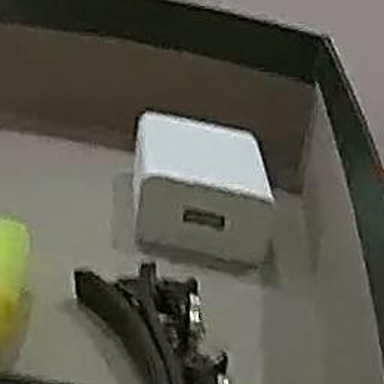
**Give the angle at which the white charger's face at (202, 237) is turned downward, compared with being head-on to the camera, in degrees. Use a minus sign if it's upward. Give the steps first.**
Normal (right, down, forward): (0.04, 0.35, -0.94)
Result: 23

